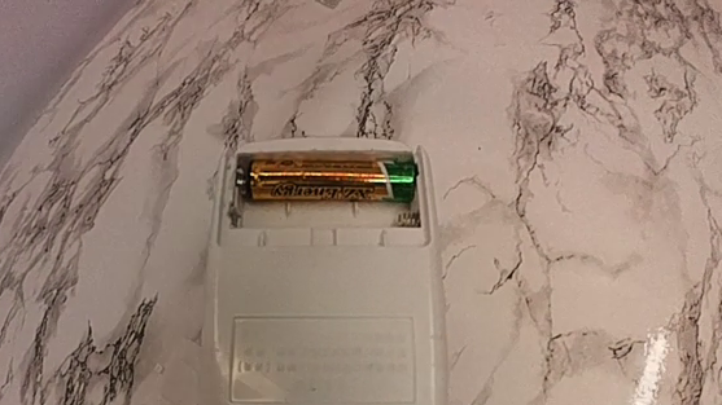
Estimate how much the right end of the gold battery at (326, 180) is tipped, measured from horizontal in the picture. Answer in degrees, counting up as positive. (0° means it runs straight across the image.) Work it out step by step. Ends: right (416, 183); left (236, 182)
Result: 0
